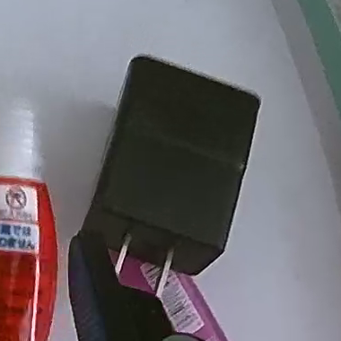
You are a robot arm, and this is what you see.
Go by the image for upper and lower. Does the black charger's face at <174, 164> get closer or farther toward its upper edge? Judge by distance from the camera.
Farther

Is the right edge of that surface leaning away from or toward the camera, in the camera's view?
Away from the camera

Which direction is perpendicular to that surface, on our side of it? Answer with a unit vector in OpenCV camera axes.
x=0.23, y=-0.31, z=-0.92

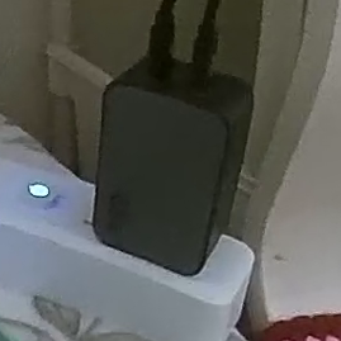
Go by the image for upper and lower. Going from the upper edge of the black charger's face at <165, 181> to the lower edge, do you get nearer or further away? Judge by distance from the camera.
Further away

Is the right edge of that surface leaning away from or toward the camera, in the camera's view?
Toward the camera

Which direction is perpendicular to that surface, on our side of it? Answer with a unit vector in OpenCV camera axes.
x=-0.30, y=0.42, z=-0.85

